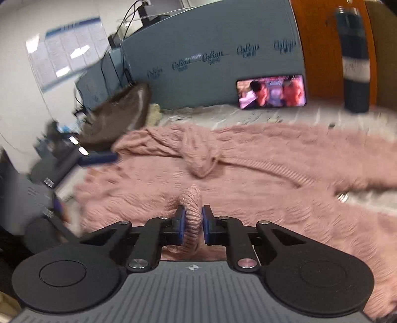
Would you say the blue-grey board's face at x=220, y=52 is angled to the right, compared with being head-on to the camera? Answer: no
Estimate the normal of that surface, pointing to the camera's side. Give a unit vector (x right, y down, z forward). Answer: x=-0.35, y=0.58, z=-0.74
